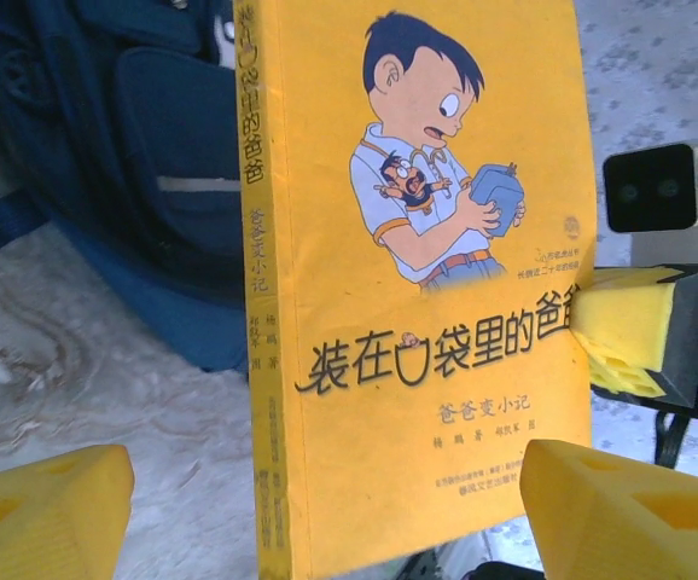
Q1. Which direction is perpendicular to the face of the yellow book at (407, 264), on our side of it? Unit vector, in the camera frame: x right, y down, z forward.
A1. (0.51, -0.07, -0.86)

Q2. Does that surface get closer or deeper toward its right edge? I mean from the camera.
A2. deeper

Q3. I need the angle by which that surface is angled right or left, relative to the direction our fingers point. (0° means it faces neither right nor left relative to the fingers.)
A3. 31° right

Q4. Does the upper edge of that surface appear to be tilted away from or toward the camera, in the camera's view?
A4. away

